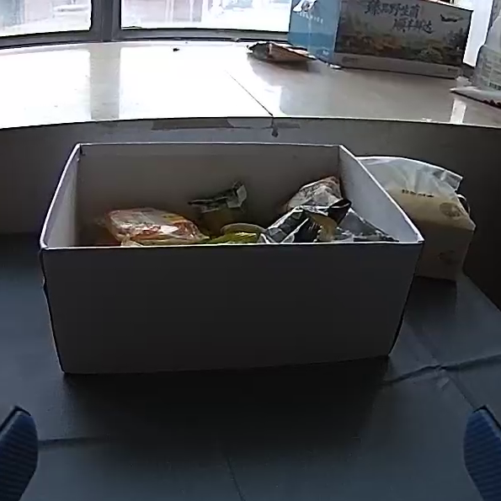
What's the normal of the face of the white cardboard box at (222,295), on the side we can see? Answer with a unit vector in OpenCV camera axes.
x=0.17, y=0.52, z=-0.84
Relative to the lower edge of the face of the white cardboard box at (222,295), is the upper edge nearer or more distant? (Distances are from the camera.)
Nearer
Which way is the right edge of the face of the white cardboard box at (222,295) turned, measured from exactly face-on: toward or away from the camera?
Away
